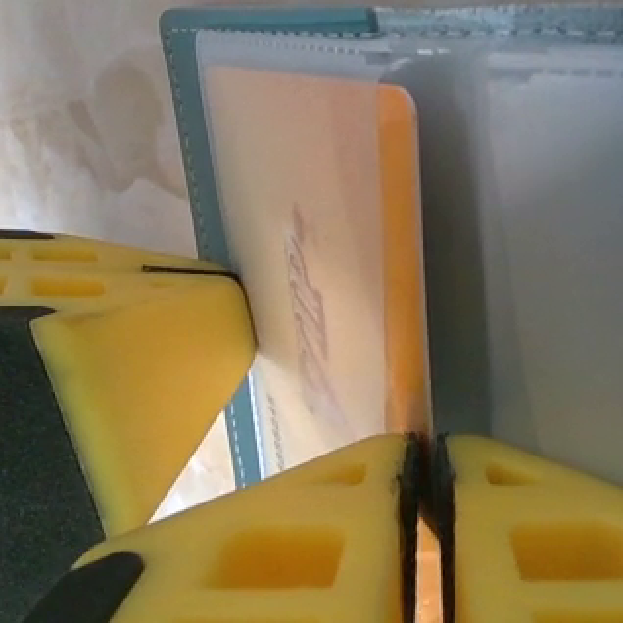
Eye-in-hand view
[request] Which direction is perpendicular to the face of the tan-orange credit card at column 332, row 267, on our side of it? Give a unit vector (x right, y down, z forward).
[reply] x=-0.84, y=0.28, z=-0.46
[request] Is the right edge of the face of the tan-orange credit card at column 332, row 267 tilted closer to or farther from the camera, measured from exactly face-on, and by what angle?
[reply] 59° closer
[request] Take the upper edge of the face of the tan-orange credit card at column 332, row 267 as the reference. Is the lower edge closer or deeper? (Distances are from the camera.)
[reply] Deeper
